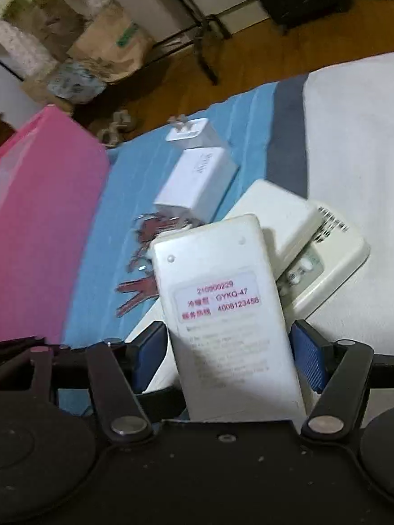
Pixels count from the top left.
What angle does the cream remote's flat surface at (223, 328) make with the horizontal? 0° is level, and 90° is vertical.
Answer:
33°
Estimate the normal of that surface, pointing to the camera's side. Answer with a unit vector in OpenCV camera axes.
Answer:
[-0.19, -0.15, -0.97]
